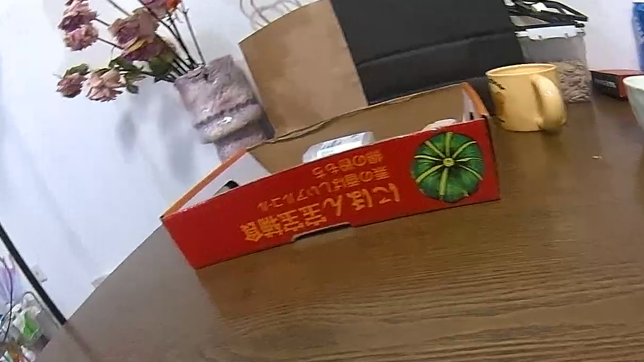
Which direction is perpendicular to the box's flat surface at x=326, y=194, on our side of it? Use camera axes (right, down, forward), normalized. x=-0.22, y=0.41, z=-0.89
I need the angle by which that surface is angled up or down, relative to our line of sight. 27° down
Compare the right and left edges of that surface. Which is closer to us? right
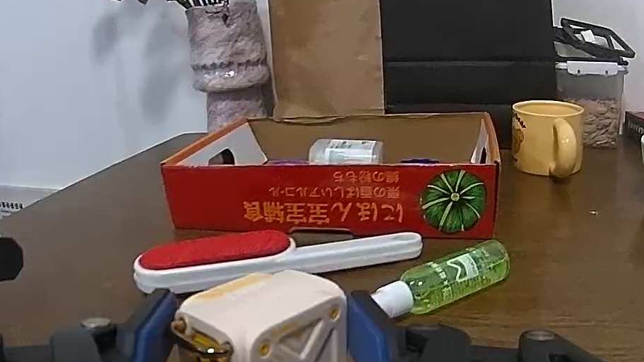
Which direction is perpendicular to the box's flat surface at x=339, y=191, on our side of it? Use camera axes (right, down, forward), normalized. x=-0.25, y=0.36, z=-0.90
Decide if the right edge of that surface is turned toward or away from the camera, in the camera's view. toward
